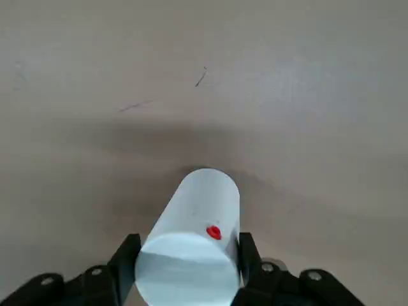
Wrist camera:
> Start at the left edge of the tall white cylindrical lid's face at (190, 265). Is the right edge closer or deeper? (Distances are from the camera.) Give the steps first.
Normal (right, down, forward): x=-0.12, y=0.17, z=-0.98
Result: closer
